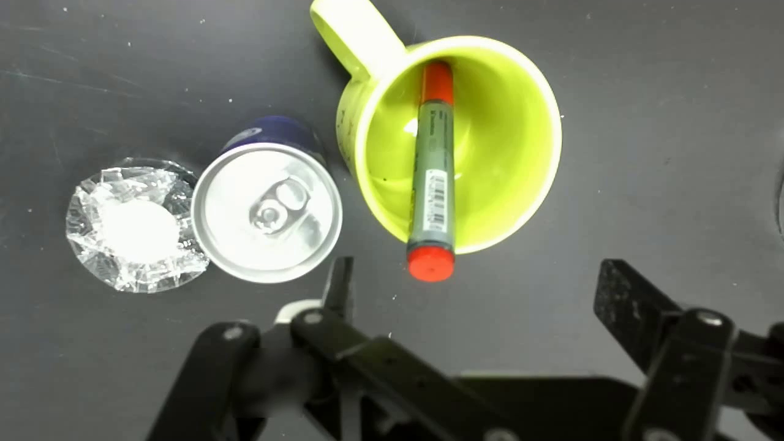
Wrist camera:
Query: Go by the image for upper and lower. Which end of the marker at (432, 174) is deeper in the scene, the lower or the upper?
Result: the upper end
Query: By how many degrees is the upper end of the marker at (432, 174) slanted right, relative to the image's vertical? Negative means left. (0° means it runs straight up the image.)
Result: 2
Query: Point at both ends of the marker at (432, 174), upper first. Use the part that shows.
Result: (435, 61) and (429, 282)
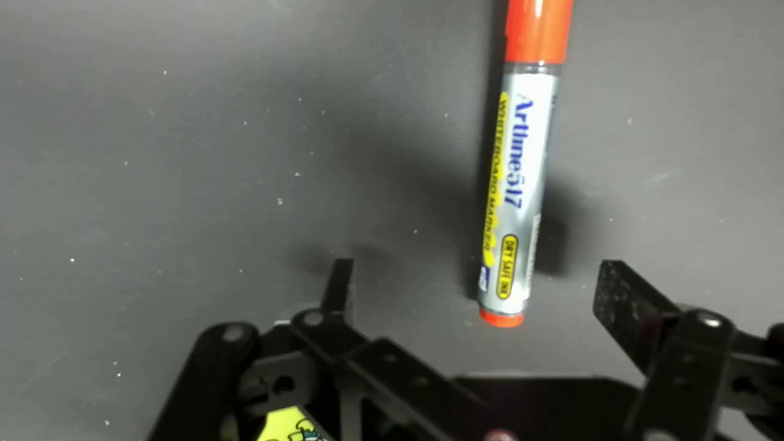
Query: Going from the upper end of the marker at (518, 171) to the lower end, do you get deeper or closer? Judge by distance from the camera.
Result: deeper
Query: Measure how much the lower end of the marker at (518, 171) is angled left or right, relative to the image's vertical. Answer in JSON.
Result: {"direction": "left", "degrees": 7}
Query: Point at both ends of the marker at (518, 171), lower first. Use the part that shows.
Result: (498, 326) and (540, 0)
